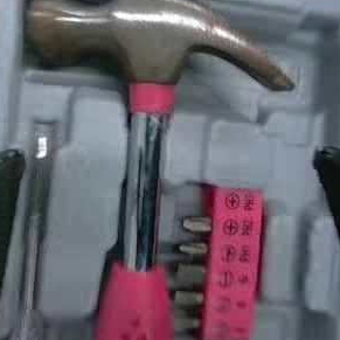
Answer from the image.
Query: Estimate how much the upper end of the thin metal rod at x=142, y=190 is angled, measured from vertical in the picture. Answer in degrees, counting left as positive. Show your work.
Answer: Ends: upper x=147, y=113; lower x=137, y=269
Result: -4
